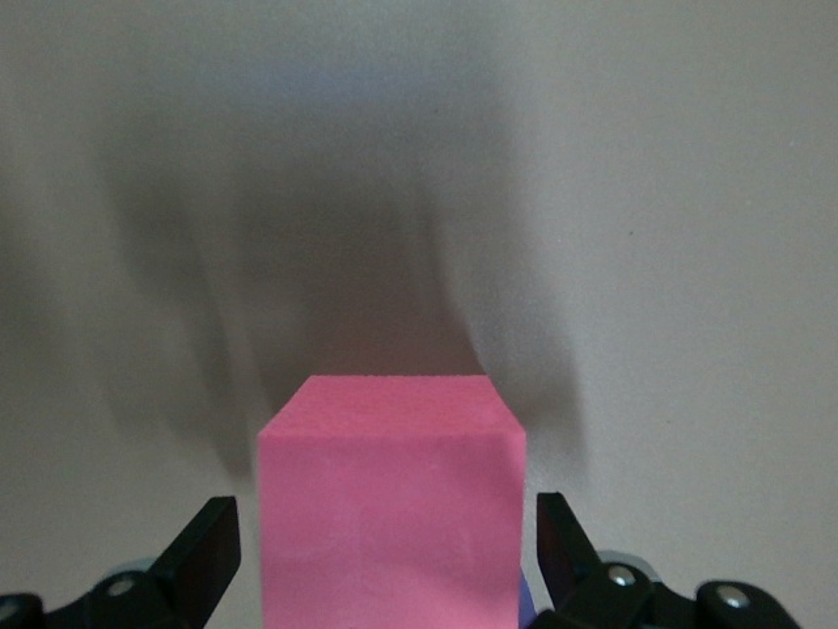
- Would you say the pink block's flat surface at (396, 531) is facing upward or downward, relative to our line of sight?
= Down.
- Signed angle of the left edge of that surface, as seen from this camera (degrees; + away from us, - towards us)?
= 3
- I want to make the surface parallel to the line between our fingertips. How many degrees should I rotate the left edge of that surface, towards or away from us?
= 0 degrees.
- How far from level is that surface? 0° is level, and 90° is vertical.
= 2 degrees.
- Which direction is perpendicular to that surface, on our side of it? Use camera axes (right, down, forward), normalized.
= (0.00, 0.09, -1.00)
